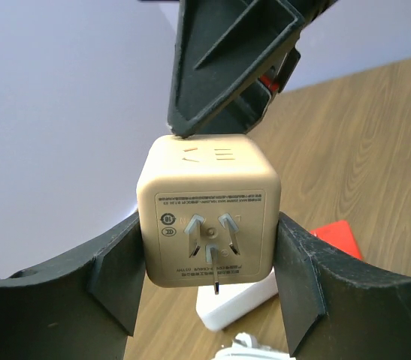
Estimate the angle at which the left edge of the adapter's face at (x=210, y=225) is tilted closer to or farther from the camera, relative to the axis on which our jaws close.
6 degrees closer
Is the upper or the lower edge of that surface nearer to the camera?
upper
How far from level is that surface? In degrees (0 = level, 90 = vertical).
81 degrees
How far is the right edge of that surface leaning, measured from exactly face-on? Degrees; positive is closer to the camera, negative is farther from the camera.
-4
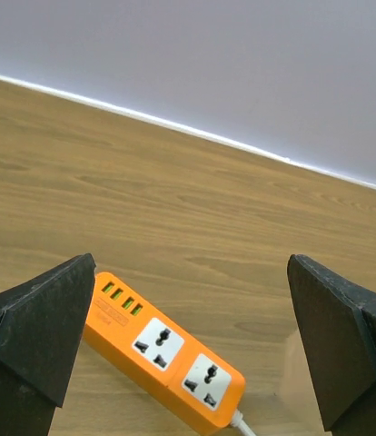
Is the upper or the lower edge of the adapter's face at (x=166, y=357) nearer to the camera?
lower
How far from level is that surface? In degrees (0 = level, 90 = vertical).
1 degree
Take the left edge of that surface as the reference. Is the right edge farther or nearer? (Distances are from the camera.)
farther
